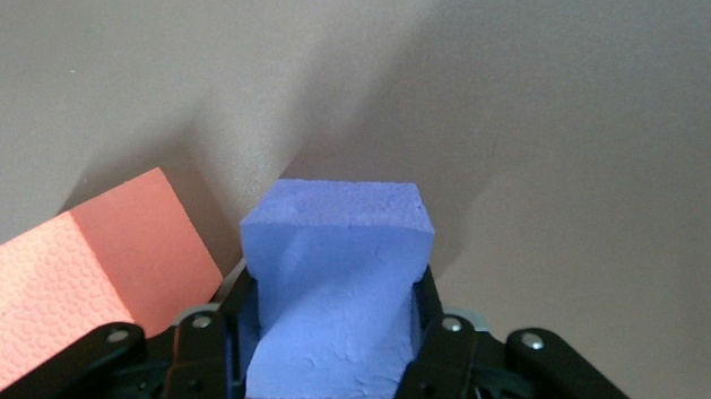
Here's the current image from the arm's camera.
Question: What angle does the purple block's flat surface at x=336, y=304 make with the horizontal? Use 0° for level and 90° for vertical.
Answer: 1°.

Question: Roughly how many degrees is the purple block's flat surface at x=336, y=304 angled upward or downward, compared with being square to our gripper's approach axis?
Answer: 3° downward.

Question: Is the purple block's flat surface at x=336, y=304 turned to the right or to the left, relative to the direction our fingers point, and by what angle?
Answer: 1° to the left.

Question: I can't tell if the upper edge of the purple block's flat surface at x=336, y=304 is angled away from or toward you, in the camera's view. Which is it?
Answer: Toward me.

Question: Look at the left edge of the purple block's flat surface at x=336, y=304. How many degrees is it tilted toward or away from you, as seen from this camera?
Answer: 5° away from me.

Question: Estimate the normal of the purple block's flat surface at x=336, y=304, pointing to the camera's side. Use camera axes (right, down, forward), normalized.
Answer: x=-0.03, y=0.29, z=-0.96

